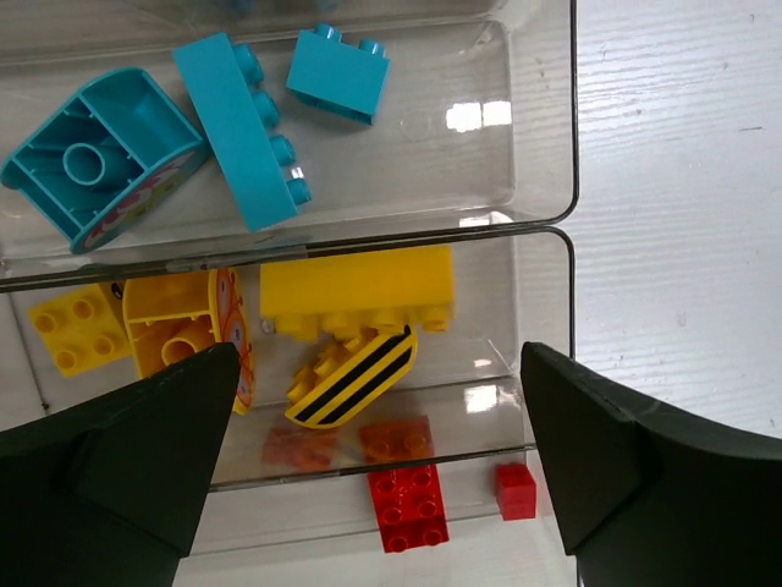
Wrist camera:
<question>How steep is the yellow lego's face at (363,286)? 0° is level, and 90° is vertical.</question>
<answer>12°</answer>
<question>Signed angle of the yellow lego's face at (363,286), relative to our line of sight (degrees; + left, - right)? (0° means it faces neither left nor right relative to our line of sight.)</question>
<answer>7</answer>
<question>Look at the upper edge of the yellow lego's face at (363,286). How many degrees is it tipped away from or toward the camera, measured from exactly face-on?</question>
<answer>Toward by 3°</answer>
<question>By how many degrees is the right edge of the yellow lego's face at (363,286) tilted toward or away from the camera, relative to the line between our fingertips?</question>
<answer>Toward by 3°</answer>
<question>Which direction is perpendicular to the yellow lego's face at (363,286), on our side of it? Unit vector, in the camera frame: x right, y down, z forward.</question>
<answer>(-0.06, 0.06, -1.00)</answer>
